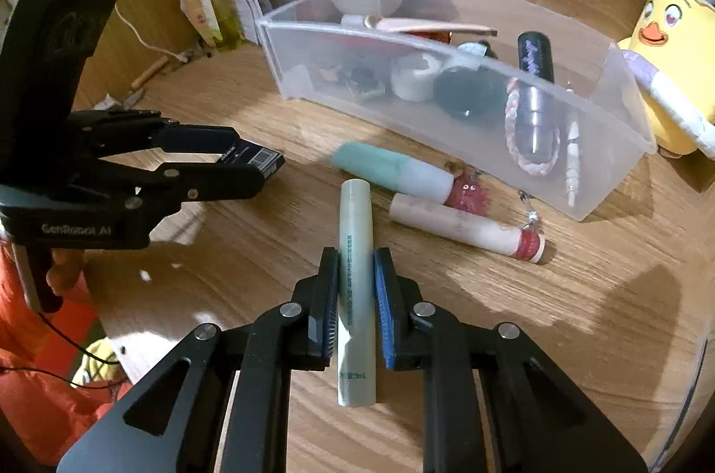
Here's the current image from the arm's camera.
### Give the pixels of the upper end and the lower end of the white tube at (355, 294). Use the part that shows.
(353, 179) and (356, 406)

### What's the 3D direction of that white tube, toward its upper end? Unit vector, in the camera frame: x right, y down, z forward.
[-0.02, -0.94, 0.34]

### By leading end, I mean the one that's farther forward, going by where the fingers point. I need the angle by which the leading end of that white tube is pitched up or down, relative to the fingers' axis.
up by 45°

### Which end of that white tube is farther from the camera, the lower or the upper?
upper

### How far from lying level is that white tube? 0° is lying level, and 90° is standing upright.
7°

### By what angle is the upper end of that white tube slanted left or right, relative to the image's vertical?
left by 1°

